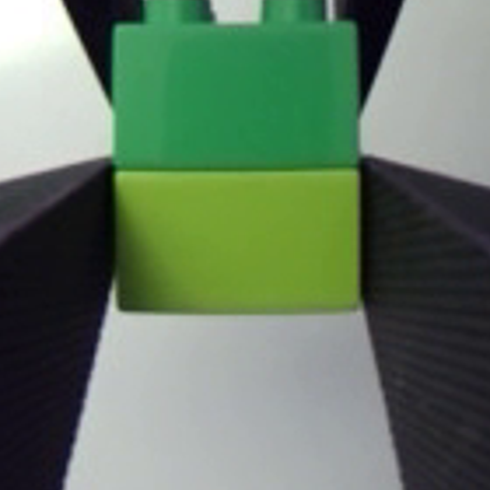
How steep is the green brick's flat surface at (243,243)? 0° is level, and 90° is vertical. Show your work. Normal (right, down, forward): [-0.03, 0.32, -0.95]
Up: [0.00, -0.12, -0.99]
Result: 26 degrees
